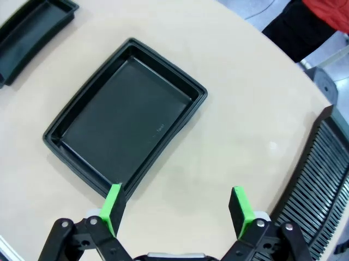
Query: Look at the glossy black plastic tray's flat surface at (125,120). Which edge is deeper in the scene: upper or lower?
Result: Upper
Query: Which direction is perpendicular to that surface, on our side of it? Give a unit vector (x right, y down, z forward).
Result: [0.15, -0.16, -0.97]
